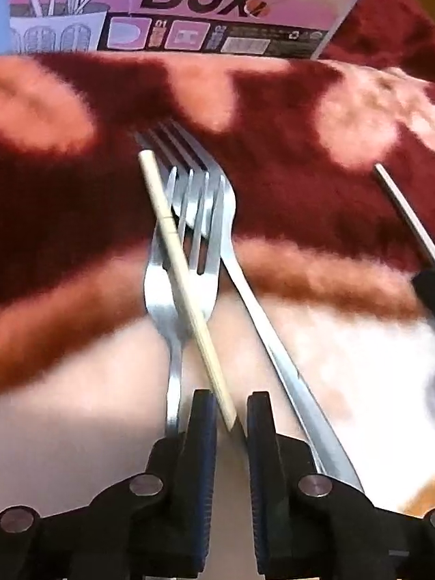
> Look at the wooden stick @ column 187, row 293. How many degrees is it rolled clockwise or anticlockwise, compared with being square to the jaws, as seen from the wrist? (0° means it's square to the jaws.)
20° anticlockwise
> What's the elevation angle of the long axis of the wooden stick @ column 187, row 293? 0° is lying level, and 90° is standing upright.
4°
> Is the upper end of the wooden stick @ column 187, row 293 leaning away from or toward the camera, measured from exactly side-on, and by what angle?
11° away from the camera
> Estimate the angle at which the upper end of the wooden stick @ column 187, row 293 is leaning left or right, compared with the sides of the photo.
18° left
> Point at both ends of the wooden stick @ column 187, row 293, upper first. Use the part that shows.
column 143, row 150 and column 234, row 434
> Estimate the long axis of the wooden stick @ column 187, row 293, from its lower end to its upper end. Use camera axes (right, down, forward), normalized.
[-0.31, -0.94, 0.15]
